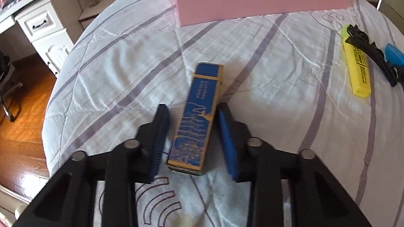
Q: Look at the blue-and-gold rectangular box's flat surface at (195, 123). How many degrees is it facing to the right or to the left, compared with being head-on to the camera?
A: 4 degrees left.
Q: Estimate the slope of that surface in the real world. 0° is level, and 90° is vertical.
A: 1 degree.
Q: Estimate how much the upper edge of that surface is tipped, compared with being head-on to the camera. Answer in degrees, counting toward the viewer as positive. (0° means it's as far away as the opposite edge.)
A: -26
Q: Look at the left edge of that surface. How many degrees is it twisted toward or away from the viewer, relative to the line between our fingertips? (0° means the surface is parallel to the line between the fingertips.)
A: 6 degrees away.
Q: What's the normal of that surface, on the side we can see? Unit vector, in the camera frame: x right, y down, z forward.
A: [-0.03, -0.48, -0.88]
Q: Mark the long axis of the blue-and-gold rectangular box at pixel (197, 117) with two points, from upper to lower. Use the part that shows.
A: (211, 62) and (181, 172)
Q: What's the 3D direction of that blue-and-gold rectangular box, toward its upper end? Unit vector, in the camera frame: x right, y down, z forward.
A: [0.22, -0.86, 0.46]
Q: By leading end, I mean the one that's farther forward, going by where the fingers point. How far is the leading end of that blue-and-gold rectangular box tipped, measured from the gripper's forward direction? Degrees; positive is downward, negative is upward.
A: -31
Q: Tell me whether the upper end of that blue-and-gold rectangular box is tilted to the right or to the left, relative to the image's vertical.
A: Right.
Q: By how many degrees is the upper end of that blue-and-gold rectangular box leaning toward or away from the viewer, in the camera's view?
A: 29 degrees away.
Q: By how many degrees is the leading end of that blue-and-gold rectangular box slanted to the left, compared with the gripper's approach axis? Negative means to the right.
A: -17
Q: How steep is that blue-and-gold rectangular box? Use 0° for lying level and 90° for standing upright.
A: 0 degrees.
